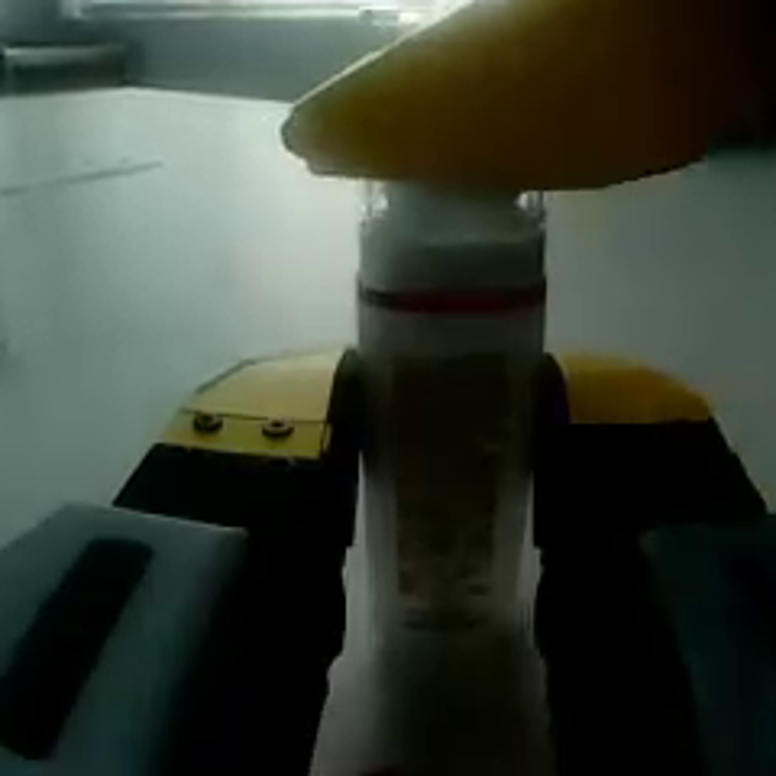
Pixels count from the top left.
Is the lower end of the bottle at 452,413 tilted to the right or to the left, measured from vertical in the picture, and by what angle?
0 deg
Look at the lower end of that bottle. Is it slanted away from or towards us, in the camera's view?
away
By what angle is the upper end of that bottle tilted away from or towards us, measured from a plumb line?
away by 7 deg
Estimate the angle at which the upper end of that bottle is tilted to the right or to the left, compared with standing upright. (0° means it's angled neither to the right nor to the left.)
left by 2 deg
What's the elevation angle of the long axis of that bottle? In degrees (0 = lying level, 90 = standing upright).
83 deg
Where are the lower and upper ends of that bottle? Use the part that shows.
450,636 and 451,185
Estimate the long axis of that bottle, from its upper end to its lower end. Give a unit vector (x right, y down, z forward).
x=0.02, y=0.92, z=0.40
